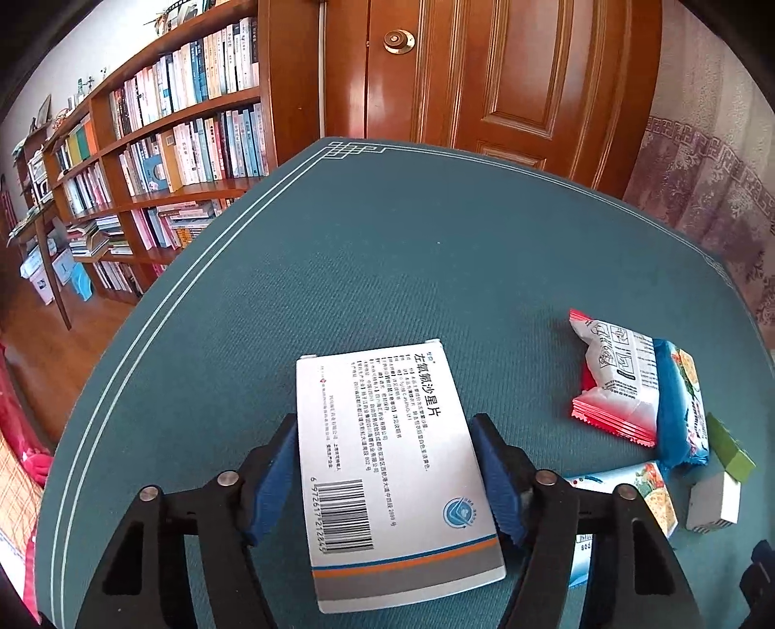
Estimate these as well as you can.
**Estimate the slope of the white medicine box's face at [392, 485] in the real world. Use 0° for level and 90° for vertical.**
2 deg

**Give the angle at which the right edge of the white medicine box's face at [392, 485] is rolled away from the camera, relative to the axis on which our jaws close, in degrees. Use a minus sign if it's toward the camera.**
0

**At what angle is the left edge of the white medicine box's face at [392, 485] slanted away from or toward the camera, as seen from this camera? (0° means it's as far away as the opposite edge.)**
Toward the camera by 1 deg

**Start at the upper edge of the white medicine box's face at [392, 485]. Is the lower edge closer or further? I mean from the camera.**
Closer

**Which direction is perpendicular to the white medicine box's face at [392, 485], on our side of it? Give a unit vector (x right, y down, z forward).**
x=0.00, y=-0.68, z=-0.73

